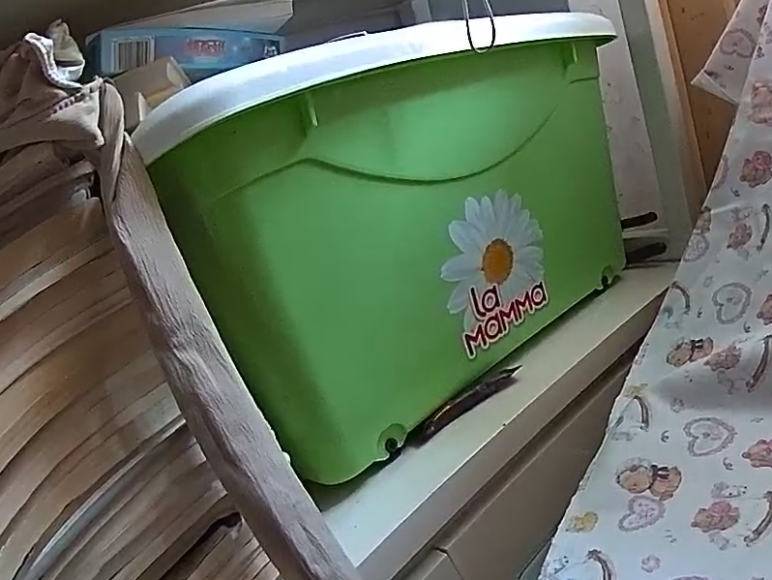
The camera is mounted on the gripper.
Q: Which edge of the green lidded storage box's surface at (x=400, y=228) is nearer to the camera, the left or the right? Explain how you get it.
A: Normal (right, down, forward): [0.58, 0.06, -0.81]
Result: the left edge
